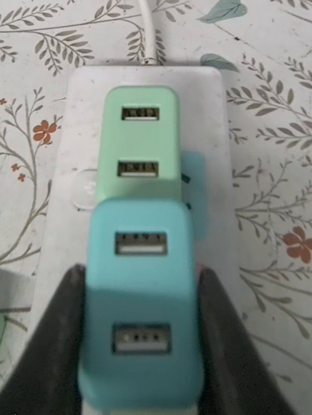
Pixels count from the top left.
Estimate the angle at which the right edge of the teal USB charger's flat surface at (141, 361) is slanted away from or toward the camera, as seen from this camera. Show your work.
Normal (right, down, forward): x=0.00, y=-0.12, z=-0.99
Result: toward the camera by 2 degrees
